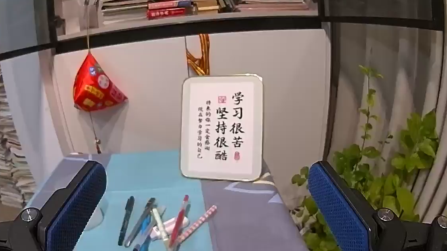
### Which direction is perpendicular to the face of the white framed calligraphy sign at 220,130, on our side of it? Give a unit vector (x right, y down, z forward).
(-0.18, -0.02, -0.98)

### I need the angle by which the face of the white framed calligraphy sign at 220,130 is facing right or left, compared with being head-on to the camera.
left by 11 deg

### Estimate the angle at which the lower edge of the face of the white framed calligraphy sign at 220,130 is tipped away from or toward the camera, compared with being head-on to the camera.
0 deg

